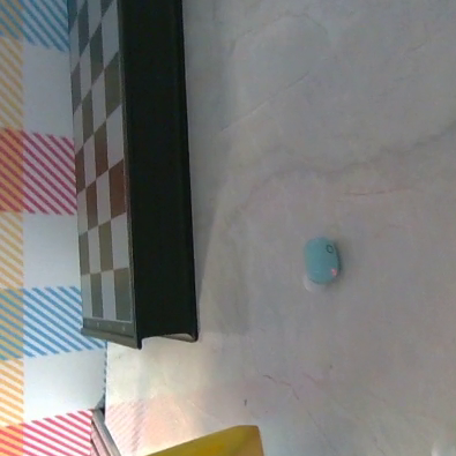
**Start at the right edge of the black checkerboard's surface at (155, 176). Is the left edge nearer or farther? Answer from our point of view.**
nearer

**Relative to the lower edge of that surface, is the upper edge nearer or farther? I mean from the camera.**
farther

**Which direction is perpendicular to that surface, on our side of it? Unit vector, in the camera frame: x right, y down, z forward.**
[0.29, -0.14, -0.95]

